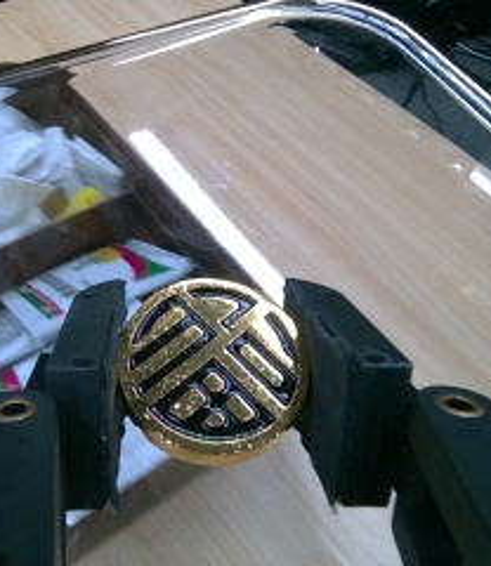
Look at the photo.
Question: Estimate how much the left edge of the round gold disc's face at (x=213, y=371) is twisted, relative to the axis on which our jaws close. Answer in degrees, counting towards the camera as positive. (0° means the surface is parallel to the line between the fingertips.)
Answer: -2

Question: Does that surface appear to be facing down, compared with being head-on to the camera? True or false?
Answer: False

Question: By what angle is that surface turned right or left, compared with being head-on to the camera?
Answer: Right by 5 degrees

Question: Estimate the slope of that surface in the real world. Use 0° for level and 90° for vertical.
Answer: 7 degrees

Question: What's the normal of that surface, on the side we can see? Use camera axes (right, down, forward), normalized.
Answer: x=0.13, y=-0.48, z=-0.87

